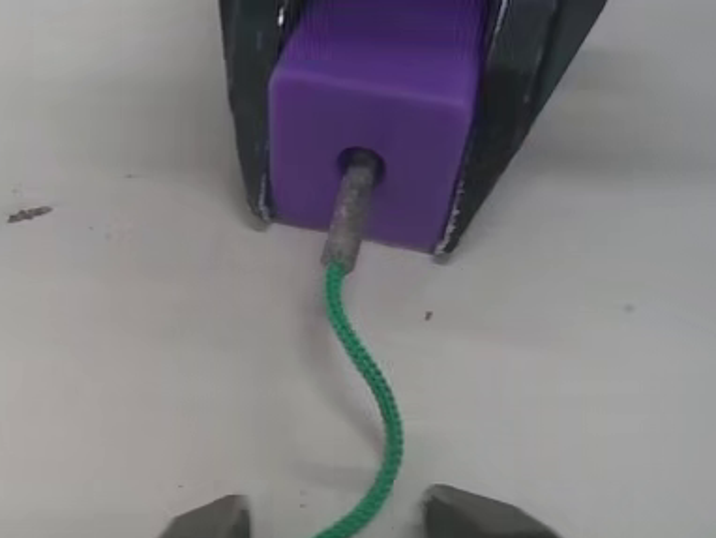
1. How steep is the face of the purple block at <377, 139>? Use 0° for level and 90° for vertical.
89 deg.
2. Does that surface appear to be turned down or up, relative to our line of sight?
Down.
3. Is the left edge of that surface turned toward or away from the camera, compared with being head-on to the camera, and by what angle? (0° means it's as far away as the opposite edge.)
Away by 12 deg.
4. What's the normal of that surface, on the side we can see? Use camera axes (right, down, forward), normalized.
x=-0.19, y=0.70, z=-0.68
